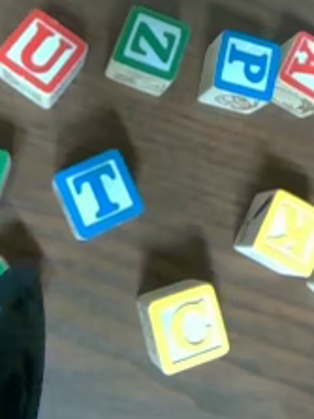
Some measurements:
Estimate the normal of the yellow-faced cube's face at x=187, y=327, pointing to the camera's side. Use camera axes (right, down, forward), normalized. [0.19, -0.03, -0.98]
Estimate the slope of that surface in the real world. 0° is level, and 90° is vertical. 1°
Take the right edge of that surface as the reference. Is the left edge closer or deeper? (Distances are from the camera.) closer
